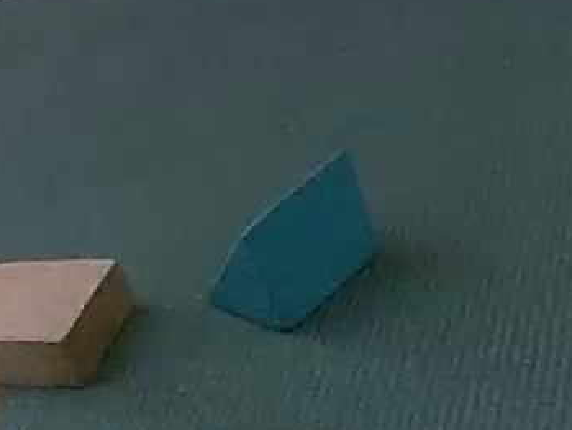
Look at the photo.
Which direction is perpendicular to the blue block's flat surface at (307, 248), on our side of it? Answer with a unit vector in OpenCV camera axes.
[0.60, 0.20, -0.78]
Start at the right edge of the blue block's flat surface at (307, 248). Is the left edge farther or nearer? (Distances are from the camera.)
nearer
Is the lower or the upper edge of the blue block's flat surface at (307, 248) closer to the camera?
the upper edge
